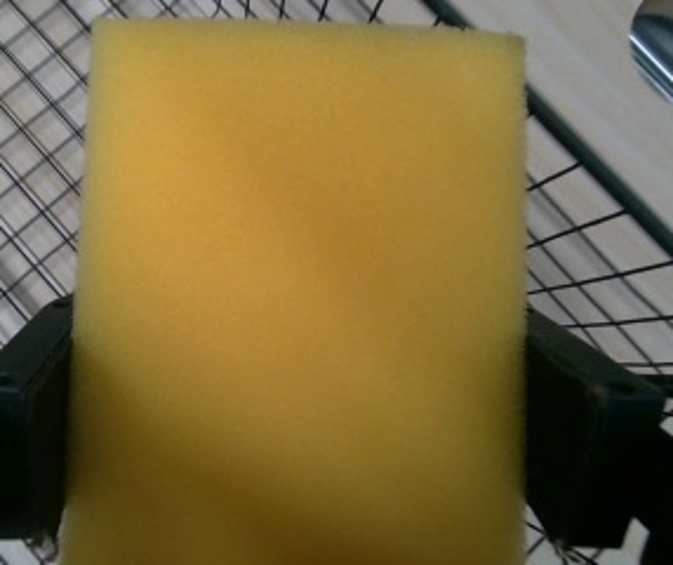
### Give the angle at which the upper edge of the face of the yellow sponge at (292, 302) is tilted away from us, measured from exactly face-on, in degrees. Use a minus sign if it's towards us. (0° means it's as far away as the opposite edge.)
-3

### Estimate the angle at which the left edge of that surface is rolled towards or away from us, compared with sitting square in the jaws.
0 degrees

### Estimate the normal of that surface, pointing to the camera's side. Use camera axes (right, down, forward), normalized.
(0.20, 0.02, -0.98)

